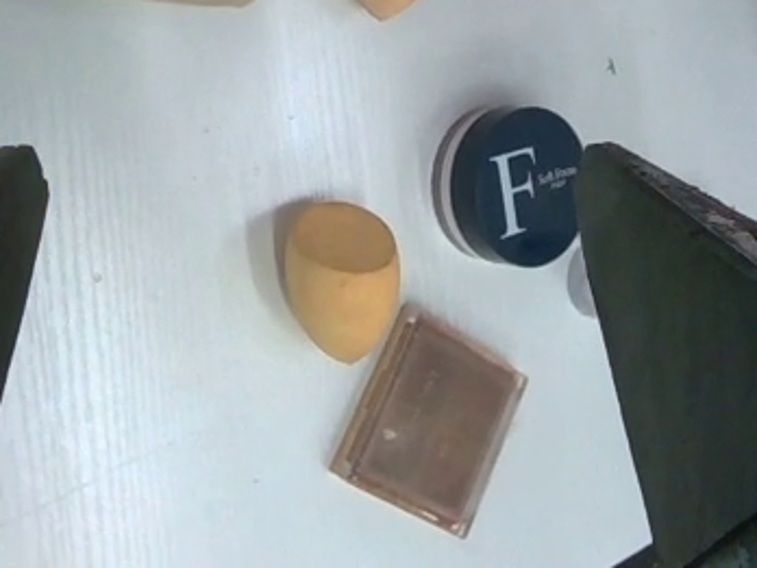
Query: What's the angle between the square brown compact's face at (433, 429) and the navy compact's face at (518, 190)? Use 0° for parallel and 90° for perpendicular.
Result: 2 degrees.
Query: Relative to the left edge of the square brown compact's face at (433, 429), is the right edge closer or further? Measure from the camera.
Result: Further.
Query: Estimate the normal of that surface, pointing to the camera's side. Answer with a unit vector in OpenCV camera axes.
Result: [0.56, 0.16, -0.81]
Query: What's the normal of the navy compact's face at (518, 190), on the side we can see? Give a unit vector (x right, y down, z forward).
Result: [0.57, 0.13, -0.81]
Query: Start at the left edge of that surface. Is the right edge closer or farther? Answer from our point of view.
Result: Farther.
